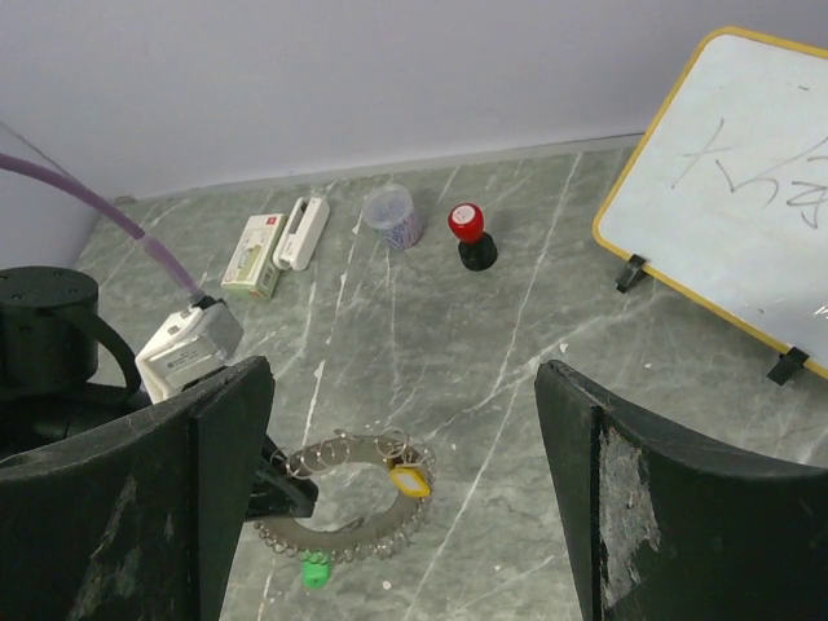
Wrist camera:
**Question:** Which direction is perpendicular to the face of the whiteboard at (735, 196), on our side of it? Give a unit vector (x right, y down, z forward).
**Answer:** [-0.66, 0.00, -0.75]

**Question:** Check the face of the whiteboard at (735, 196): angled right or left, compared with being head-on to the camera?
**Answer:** Left.

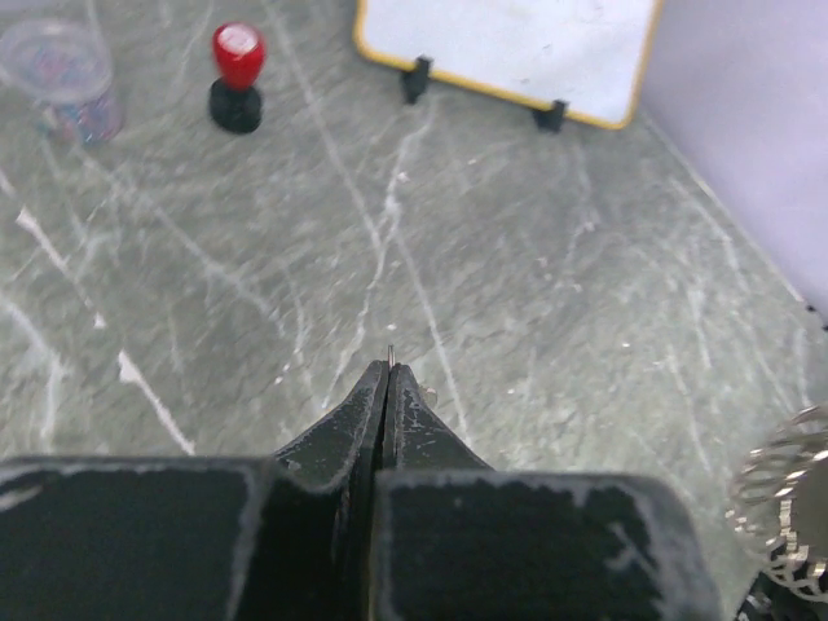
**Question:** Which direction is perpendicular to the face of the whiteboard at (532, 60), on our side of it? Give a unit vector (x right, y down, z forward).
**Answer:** [0.29, 0.21, -0.93]

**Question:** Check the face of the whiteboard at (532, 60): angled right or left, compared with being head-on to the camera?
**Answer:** Right.

